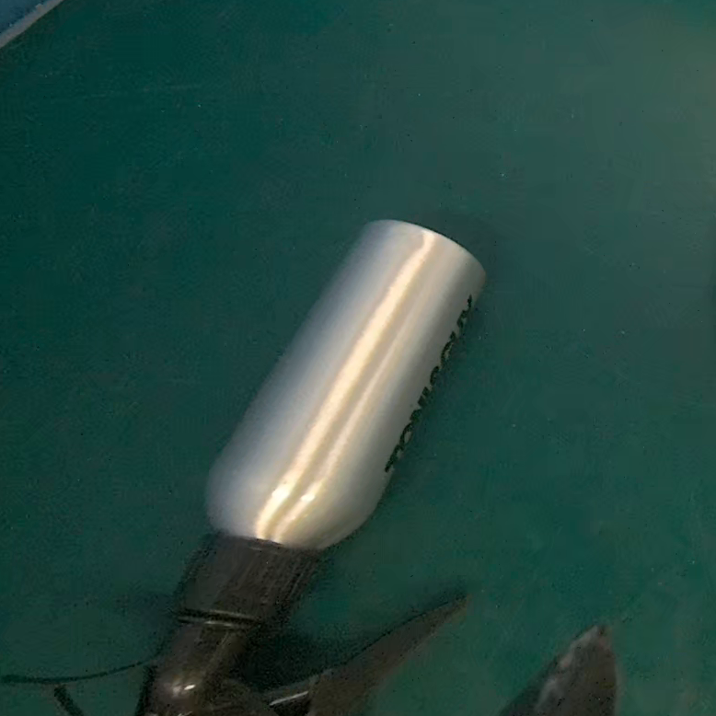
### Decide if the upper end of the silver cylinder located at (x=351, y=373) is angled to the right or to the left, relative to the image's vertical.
Right

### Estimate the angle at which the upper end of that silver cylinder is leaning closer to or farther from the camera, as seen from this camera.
11° farther

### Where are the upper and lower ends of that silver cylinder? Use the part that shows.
(x=433, y=232) and (x=255, y=540)

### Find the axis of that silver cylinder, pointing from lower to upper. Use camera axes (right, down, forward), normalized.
x=0.42, y=-0.89, z=0.21

